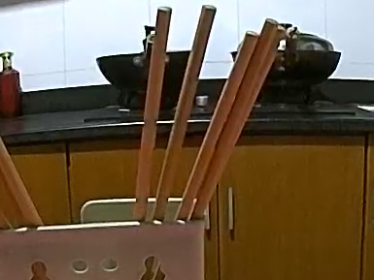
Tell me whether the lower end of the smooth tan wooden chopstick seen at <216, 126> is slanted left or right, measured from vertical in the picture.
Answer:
left
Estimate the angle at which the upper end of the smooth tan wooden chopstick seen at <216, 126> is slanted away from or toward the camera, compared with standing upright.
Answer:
20 deg toward
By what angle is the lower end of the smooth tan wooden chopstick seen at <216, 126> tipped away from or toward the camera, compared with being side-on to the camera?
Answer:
23 deg away
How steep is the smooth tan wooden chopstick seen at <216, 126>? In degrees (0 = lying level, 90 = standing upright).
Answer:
63 deg
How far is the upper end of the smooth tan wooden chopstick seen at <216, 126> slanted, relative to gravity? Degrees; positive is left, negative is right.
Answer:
-20
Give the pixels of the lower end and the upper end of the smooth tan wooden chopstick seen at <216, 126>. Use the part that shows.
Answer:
<180, 220> and <253, 33>
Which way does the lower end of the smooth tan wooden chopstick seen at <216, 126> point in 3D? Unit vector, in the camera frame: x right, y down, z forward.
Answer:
[-0.30, 0.86, 0.42]
